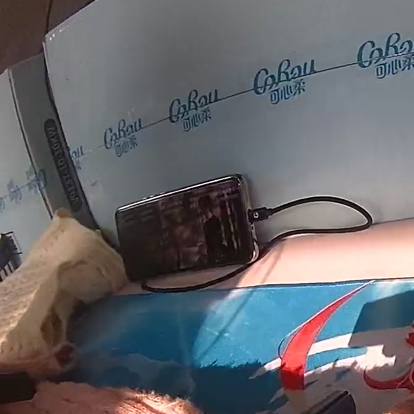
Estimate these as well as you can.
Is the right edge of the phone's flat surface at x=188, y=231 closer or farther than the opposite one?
Closer.
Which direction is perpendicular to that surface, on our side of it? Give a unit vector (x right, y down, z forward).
[-0.57, 0.09, -0.82]
